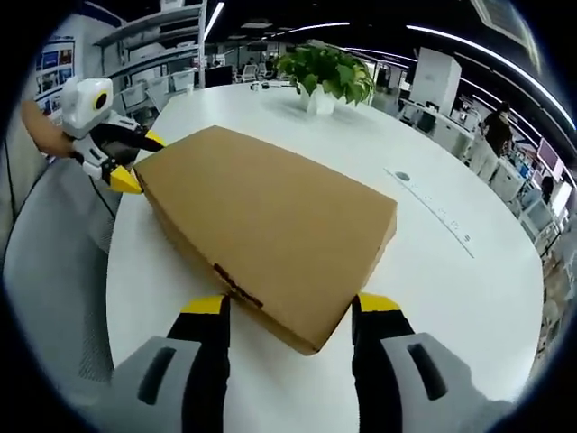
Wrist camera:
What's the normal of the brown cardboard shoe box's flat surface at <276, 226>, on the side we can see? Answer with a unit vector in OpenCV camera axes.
[0.05, -0.68, -0.73]

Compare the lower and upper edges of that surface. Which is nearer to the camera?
Lower.

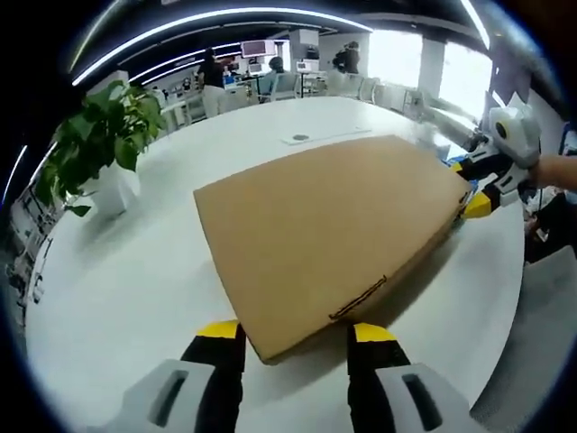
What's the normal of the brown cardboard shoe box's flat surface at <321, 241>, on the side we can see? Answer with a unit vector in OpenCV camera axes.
[-0.04, -0.69, -0.72]

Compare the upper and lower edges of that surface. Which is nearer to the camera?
Lower.

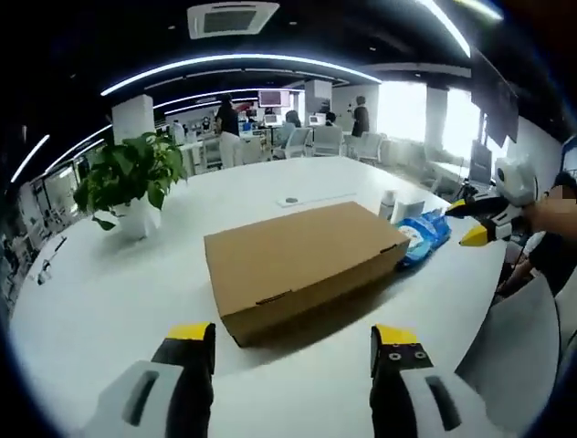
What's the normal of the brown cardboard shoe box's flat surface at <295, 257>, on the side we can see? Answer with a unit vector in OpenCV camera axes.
[-0.02, -0.86, -0.51]

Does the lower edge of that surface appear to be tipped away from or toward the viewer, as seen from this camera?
Toward.

